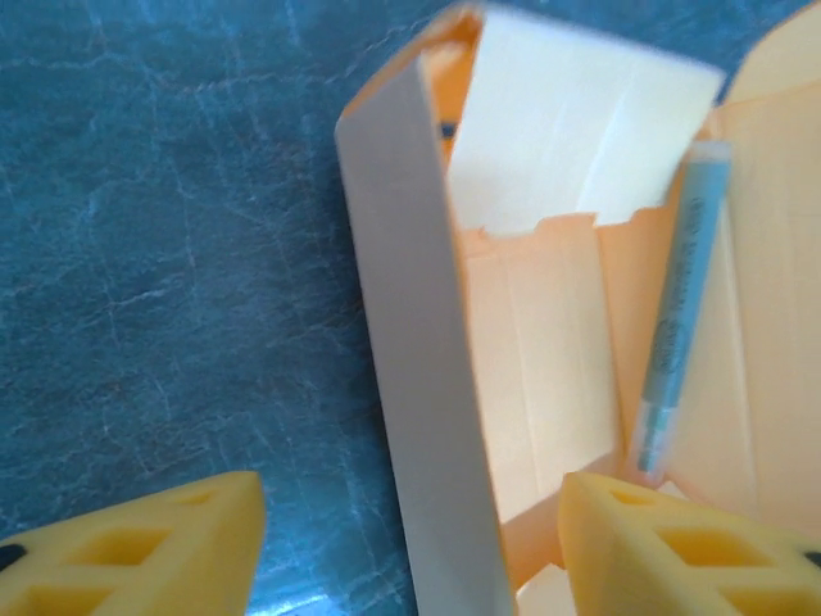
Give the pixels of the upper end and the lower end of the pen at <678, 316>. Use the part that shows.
<710, 141> and <645, 484>
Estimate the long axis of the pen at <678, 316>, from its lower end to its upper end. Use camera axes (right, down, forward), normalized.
(0.07, -0.97, -0.22)
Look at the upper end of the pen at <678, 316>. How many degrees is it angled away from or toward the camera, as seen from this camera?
Toward the camera by 11°.
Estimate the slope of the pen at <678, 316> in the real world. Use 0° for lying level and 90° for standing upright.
13°.
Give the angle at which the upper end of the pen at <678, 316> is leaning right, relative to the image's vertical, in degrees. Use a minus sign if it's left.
11
